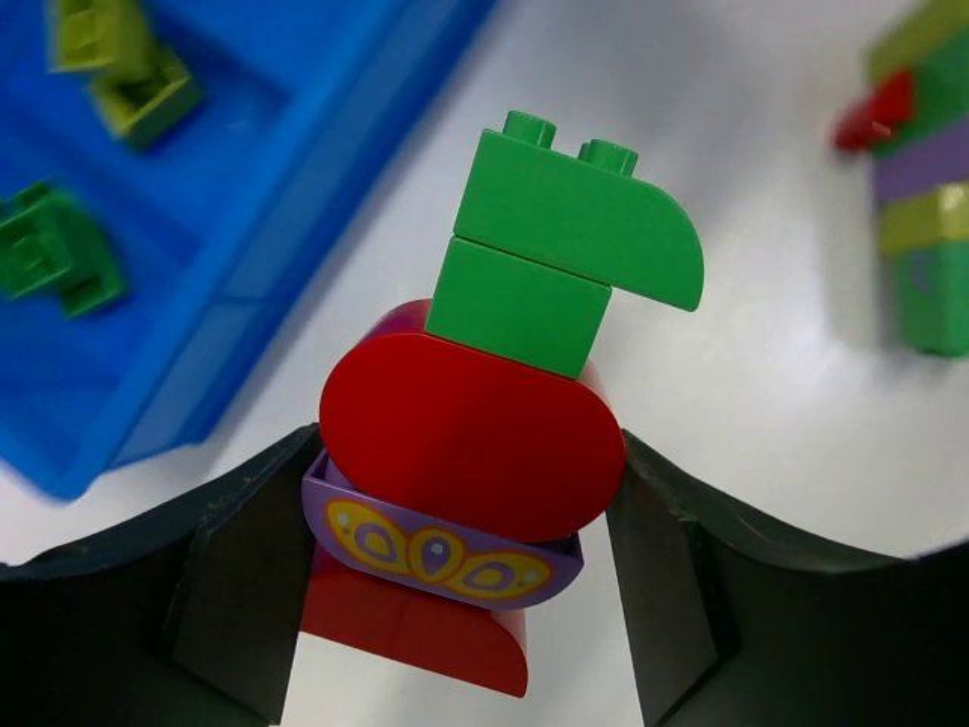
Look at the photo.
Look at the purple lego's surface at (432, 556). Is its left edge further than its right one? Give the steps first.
Normal (right, down, forward): x=-0.07, y=0.40, z=-0.91
Result: Yes.
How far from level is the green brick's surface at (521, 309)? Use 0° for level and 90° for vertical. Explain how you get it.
Normal (right, down, forward): x=-0.07, y=0.33, z=-0.94
Up: x=-0.12, y=0.08, z=-0.99
Result: 15 degrees.
